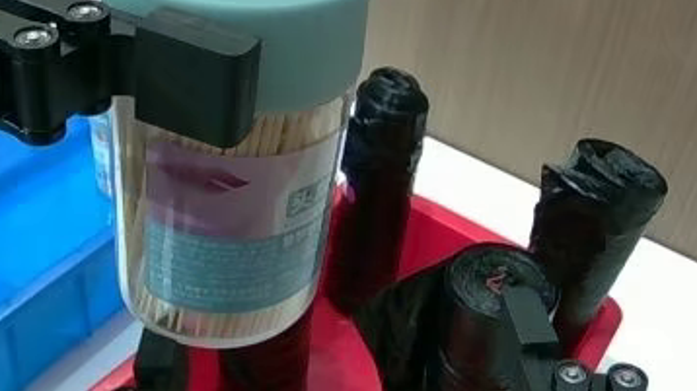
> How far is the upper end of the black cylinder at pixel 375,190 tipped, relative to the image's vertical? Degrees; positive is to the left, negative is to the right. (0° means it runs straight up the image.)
-11
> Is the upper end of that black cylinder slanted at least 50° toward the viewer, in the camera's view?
No.
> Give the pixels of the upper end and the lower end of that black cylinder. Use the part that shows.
398,69 and 351,315
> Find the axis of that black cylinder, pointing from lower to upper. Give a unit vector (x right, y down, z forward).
x=0.13, y=-0.78, z=-0.62
